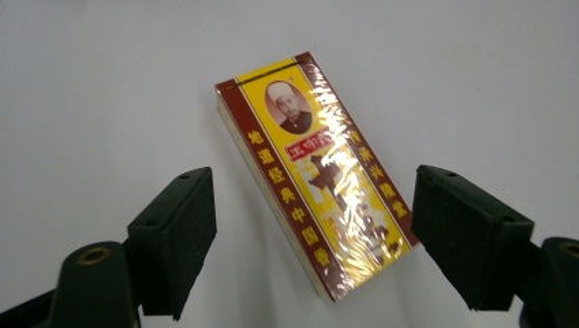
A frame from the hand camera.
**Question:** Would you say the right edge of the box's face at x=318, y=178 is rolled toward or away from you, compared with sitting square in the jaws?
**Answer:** Away from me

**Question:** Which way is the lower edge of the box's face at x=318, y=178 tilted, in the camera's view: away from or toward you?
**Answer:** Toward me

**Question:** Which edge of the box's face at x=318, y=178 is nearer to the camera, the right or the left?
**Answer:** The left edge

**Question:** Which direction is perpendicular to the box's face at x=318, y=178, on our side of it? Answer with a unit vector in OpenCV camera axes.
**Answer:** (0.18, -0.30, -0.94)

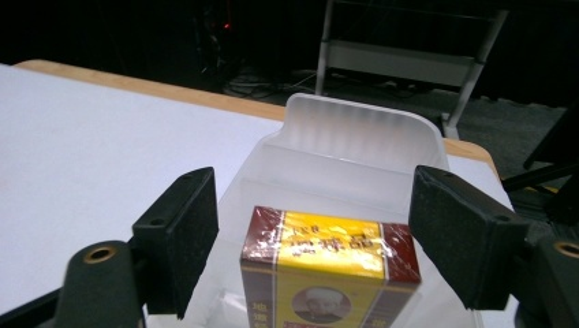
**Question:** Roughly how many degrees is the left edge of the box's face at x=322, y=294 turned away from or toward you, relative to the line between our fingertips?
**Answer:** Away from me by 8 deg

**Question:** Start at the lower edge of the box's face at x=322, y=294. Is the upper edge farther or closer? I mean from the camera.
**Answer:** Closer

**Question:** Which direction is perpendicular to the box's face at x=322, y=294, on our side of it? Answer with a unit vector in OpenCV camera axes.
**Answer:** (-0.14, 0.64, -0.75)

